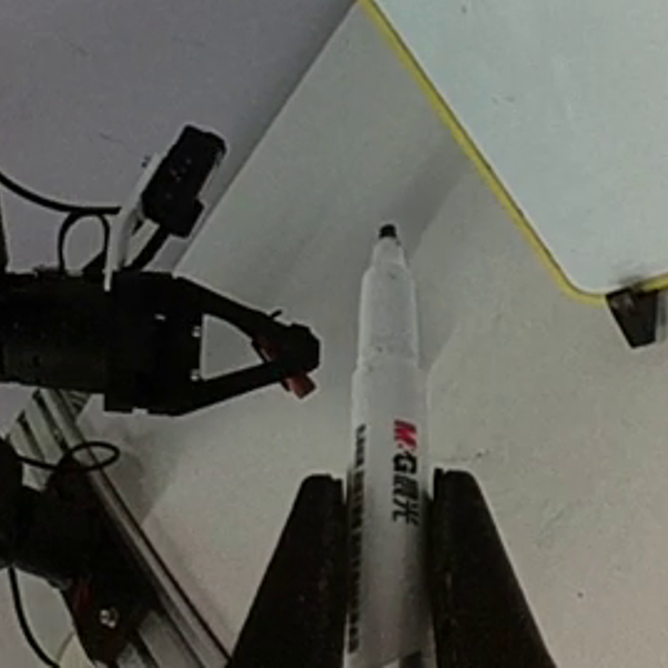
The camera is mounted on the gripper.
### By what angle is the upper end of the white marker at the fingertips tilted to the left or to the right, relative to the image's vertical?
0 degrees.

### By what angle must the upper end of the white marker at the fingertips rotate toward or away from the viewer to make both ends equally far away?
Turn it toward the viewer by 45 degrees.

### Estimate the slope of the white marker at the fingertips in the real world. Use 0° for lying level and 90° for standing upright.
14 degrees.

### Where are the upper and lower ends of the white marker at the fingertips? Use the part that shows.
[389, 228] and [389, 667]

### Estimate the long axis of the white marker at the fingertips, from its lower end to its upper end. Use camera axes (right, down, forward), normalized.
(0.05, -0.65, 0.76)

